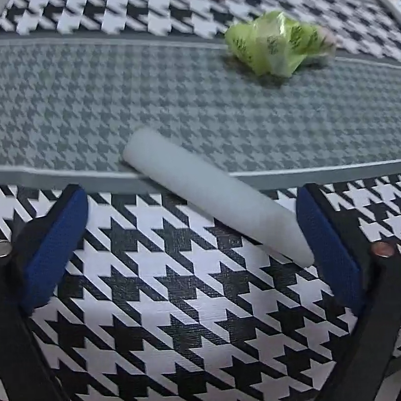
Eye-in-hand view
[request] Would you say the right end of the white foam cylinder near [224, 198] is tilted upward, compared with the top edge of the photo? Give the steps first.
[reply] Ends: right [319, 254]; left [131, 137]
Result: no
